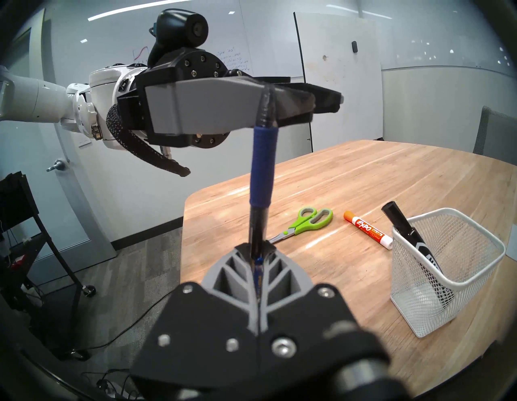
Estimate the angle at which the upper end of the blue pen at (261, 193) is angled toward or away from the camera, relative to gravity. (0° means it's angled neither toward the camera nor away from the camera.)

Away by 4°.

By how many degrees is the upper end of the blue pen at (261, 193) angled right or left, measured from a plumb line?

Right by 15°.

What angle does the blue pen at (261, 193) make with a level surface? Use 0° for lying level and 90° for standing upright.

75°.

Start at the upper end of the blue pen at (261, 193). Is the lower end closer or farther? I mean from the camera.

Farther.

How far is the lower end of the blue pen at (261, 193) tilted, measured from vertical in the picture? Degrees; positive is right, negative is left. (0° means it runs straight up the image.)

-5

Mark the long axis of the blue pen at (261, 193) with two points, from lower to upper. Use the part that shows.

(252, 300) and (269, 84)

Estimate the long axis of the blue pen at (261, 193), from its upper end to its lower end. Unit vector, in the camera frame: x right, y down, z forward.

x=-0.07, y=0.93, z=0.36

